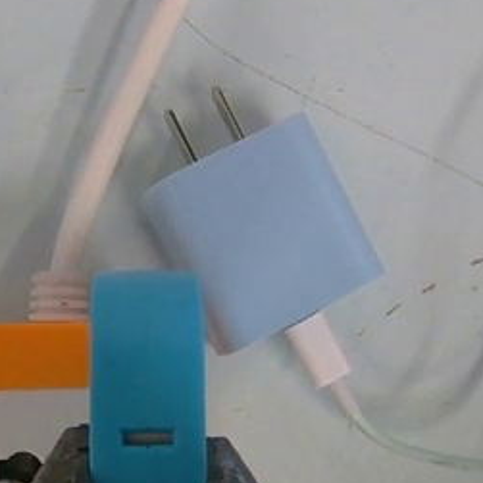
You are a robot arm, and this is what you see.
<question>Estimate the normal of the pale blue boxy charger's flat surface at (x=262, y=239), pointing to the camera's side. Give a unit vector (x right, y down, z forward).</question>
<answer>(0.17, -0.21, -0.96)</answer>
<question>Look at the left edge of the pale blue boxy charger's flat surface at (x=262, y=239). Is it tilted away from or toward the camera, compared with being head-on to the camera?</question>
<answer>toward the camera</answer>
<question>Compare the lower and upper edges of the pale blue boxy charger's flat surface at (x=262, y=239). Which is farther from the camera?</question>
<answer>the upper edge</answer>
